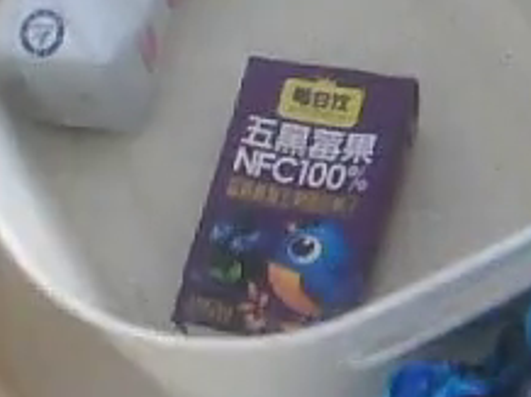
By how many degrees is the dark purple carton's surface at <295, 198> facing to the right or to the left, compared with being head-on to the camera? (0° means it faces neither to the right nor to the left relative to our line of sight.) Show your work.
Normal (right, down, forward): x=-0.10, y=-0.41, z=-0.91
Result: left by 5 deg
